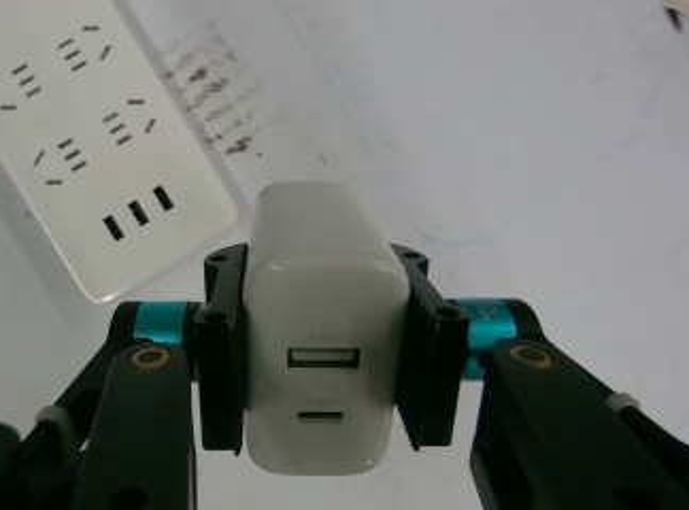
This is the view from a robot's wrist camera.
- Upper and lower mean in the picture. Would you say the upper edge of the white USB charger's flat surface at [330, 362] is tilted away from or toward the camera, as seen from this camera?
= Toward the camera.
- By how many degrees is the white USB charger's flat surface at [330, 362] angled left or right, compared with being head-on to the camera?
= 10 degrees right.
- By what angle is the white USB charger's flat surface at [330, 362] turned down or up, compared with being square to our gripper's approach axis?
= 1 degree down.
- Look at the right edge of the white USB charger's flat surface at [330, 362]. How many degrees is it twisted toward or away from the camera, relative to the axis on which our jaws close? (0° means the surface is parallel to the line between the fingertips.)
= 1 degree away from the camera.
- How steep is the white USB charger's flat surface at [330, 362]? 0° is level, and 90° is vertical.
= 20 degrees.
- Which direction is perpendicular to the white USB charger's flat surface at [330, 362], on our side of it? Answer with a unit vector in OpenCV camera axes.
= x=0.18, y=0.33, z=-0.93
